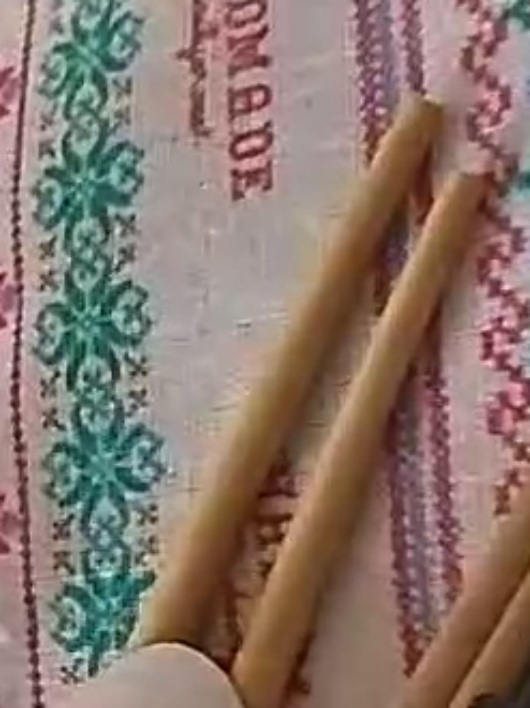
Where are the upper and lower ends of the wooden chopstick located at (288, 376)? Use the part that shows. (431, 100) and (157, 656)
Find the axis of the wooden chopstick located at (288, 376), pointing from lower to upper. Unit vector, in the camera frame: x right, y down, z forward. (0.45, -0.88, -0.15)
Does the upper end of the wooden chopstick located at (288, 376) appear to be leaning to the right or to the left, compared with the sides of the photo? right
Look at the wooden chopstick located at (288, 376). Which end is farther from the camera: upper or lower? lower
